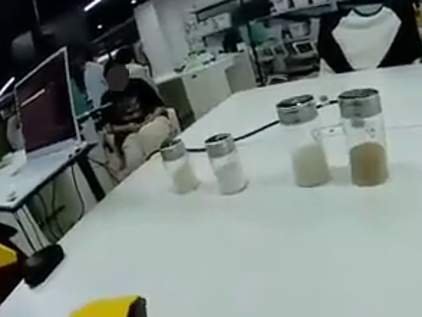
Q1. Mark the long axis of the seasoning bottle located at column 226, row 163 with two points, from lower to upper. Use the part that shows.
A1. column 236, row 192 and column 216, row 134

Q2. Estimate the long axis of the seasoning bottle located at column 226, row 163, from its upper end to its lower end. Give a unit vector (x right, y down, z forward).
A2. (0.33, 0.90, 0.30)

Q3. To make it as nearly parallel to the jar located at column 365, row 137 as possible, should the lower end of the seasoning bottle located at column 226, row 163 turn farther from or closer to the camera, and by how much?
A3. turn it farther from the camera by 1°

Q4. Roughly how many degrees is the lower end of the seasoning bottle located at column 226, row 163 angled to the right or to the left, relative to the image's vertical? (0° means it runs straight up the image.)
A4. right by 19°

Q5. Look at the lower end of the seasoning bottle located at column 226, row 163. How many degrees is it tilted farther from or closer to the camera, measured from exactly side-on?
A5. farther by 19°

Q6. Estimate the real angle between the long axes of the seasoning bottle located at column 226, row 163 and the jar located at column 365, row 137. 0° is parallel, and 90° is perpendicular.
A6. 2°

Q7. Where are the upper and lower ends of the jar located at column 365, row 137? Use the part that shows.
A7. column 358, row 89 and column 371, row 185

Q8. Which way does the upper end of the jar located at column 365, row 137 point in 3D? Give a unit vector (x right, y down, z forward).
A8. (-0.31, -0.90, -0.32)

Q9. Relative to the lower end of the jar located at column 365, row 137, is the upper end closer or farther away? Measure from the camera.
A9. closer

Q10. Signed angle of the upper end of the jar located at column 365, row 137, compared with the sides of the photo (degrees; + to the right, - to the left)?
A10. -7

